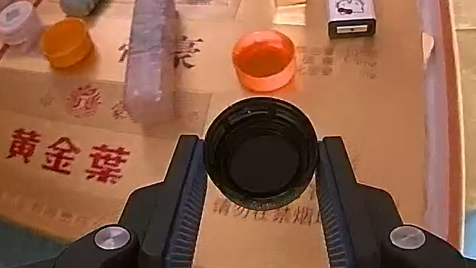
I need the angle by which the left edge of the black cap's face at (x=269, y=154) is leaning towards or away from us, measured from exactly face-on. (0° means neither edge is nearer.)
away by 3 deg
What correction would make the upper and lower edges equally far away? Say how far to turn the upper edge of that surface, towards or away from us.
turn it towards us by 2 deg
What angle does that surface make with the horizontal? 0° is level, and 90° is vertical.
25 deg
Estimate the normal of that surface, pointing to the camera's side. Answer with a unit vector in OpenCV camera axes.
[-0.12, -0.08, -0.99]
